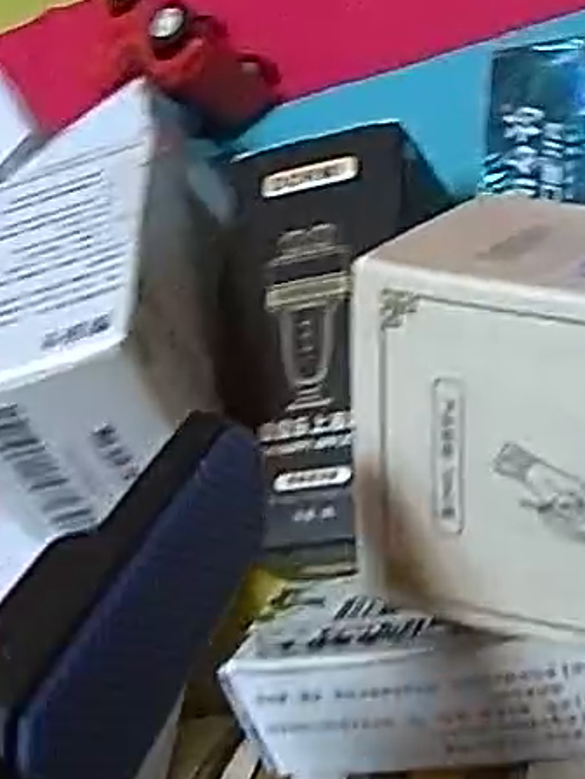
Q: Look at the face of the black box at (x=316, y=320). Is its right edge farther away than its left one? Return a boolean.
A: false
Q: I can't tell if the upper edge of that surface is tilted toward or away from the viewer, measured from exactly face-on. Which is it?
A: away from the viewer
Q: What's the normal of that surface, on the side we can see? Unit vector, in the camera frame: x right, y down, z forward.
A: [-0.47, -0.34, -0.81]
